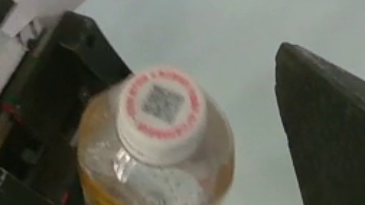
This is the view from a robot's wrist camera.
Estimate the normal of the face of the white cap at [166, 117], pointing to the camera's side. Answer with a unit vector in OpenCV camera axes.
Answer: (0.02, -0.18, -0.98)
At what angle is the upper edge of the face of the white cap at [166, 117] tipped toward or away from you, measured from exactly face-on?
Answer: 9 degrees away.
